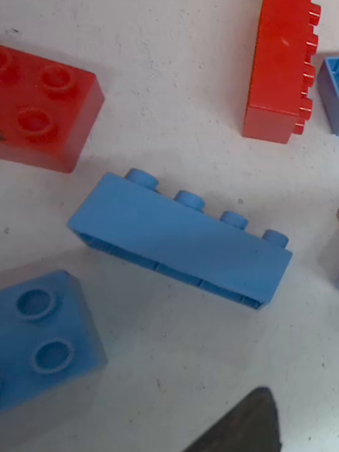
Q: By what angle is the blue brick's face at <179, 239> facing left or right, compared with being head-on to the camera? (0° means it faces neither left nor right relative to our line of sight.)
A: left by 3 degrees
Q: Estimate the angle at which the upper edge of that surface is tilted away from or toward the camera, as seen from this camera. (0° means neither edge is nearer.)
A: away from the camera by 10 degrees
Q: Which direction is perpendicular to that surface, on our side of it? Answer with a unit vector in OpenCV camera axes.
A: x=-0.06, y=-0.19, z=-0.98
